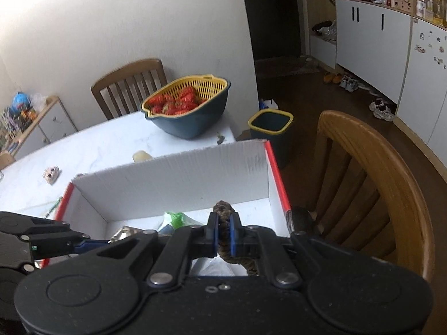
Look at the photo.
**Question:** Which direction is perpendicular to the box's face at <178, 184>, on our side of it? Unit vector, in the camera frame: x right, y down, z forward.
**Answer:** [0.07, 0.66, -0.74]

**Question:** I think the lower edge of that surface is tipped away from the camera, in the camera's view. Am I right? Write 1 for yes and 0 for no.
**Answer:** 1

